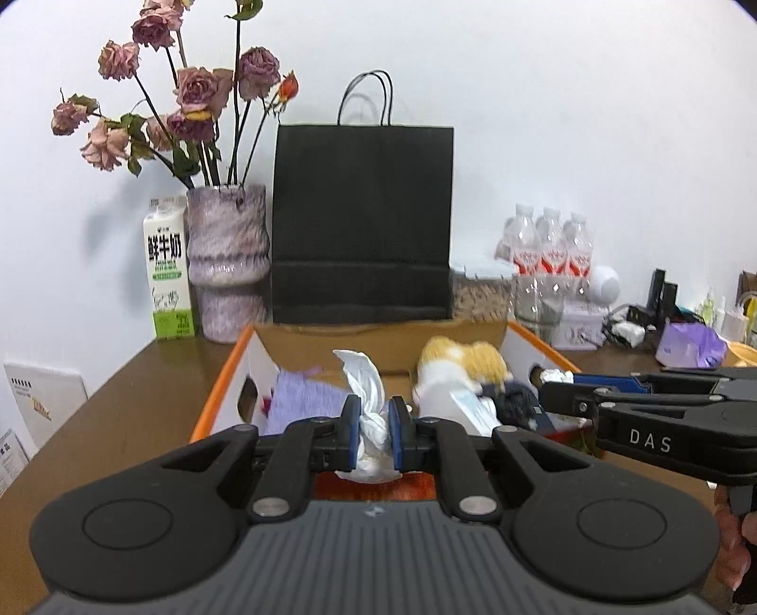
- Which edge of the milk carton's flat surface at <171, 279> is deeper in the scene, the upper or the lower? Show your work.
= Normal (right, down, forward): [0.31, 0.27, -0.91]
Result: the lower edge
